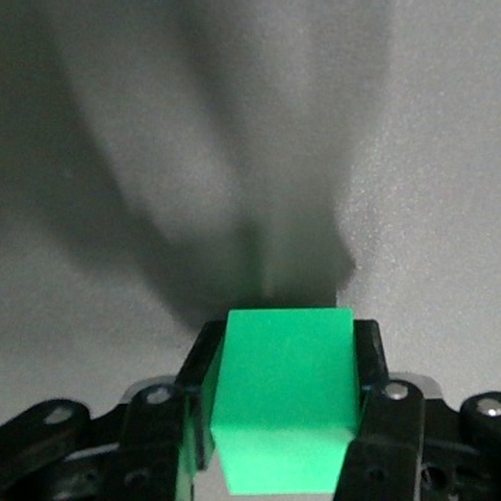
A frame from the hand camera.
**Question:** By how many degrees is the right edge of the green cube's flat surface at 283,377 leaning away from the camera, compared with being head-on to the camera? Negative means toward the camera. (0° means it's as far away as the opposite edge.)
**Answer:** -3

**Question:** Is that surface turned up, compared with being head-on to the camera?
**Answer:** yes

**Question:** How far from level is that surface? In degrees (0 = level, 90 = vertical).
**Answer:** 89 degrees

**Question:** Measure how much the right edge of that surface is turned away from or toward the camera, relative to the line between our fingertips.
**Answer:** away from the camera by 2 degrees

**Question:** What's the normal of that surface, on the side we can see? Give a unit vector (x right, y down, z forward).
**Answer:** [-0.08, -0.71, -0.70]

